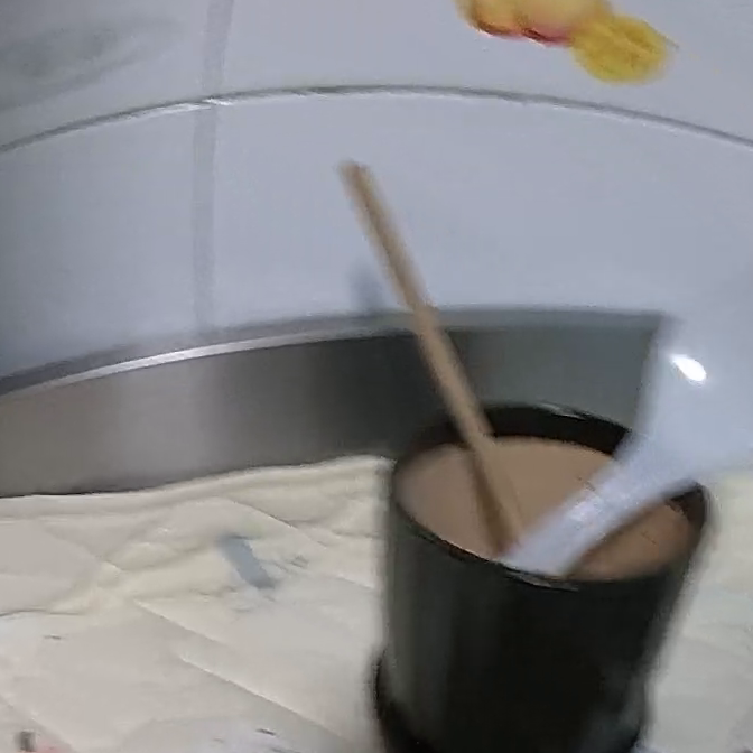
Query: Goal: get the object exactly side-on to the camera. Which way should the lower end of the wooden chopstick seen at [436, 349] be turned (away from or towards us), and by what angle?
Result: turn it away from us by 12 degrees
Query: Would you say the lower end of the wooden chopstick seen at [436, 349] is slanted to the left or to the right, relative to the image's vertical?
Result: right
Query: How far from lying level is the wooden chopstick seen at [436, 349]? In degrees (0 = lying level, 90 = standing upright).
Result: 47 degrees
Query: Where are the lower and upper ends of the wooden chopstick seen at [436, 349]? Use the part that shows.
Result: [524, 541] and [350, 160]
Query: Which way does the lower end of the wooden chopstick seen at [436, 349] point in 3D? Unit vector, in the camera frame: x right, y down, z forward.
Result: [0.42, 0.89, -0.18]
